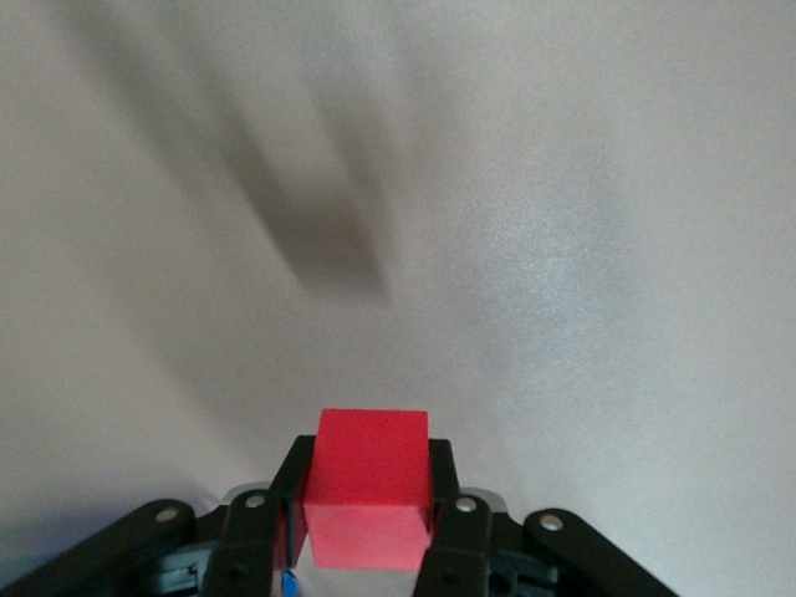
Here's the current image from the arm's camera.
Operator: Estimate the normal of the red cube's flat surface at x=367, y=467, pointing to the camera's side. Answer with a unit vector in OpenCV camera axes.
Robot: x=0.02, y=-0.85, z=-0.53
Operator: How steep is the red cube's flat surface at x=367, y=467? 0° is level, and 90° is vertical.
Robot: 90 degrees
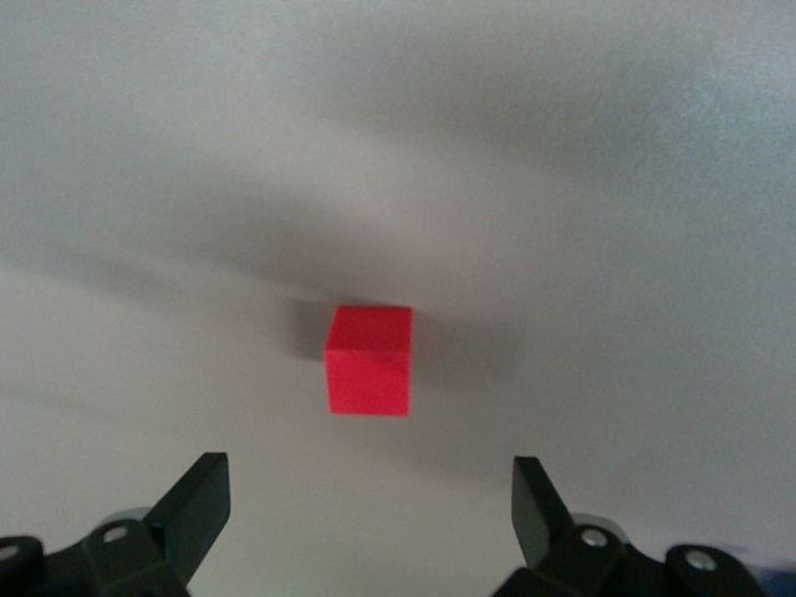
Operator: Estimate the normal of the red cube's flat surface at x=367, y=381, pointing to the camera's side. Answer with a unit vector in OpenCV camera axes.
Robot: x=-0.06, y=0.48, z=-0.87
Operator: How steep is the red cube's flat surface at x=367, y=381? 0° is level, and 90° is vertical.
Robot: 0 degrees
